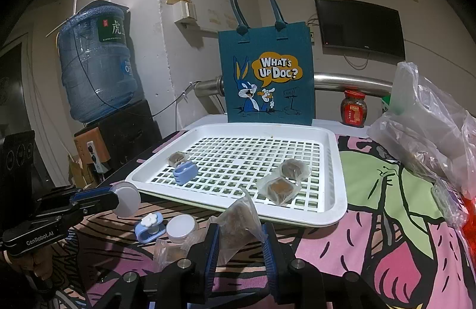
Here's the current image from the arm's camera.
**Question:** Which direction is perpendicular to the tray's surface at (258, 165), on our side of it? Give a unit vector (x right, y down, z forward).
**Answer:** [-0.13, -0.89, -0.44]

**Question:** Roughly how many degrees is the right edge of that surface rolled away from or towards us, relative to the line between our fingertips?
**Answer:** 8° towards us

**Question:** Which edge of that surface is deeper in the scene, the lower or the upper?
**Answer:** The upper edge

